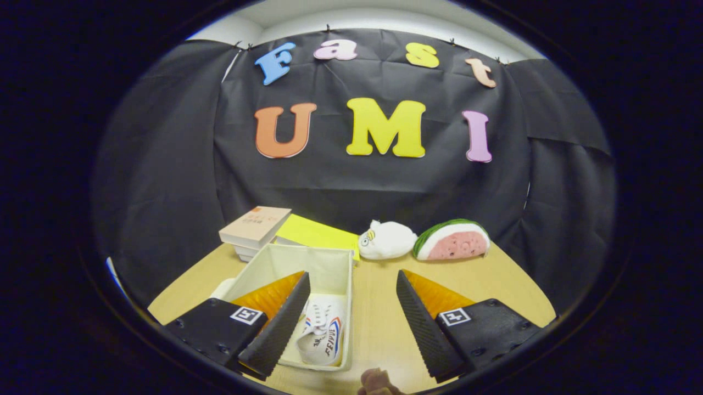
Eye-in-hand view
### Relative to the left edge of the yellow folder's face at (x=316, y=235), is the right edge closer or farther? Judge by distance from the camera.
farther

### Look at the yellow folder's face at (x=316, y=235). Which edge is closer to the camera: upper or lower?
the lower edge

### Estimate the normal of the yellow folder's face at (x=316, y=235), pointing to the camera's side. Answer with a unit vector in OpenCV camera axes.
x=0.34, y=-0.89, z=-0.29

